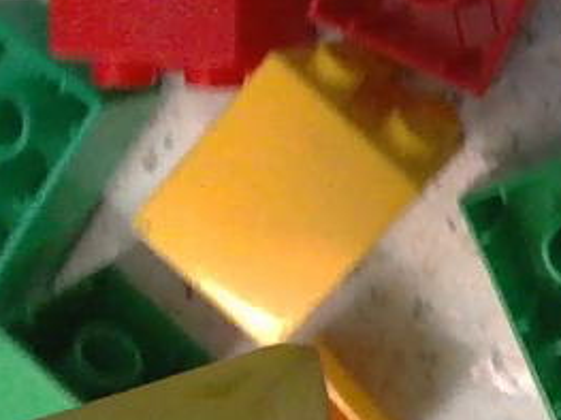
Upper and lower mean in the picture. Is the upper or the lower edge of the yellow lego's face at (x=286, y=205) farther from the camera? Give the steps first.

Normal (right, down, forward): (-0.39, 0.27, -0.88)
Result: Lower

